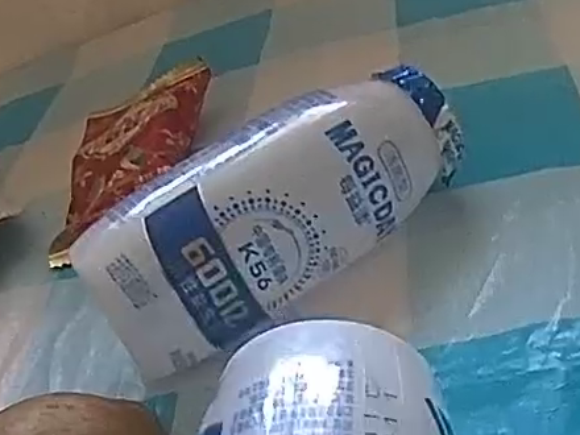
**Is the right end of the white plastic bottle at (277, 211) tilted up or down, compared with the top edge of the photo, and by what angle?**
up by 35°

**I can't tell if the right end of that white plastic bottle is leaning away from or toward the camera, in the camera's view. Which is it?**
away

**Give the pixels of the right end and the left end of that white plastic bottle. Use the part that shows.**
(445, 98) and (112, 329)

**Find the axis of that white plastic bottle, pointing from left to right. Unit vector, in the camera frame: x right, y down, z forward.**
x=0.79, y=-0.56, z=0.26

